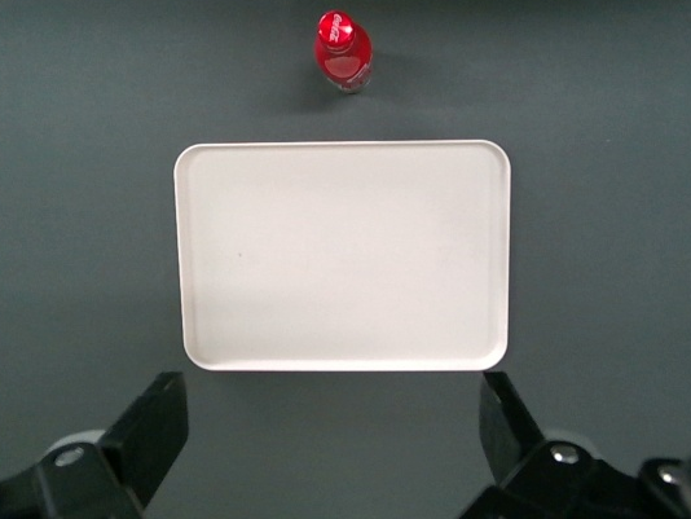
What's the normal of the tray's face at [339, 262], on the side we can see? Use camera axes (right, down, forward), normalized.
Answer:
[-0.04, 0.21, -0.98]
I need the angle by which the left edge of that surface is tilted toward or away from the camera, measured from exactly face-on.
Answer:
3° away
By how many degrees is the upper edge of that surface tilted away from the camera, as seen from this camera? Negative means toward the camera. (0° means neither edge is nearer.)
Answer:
-12
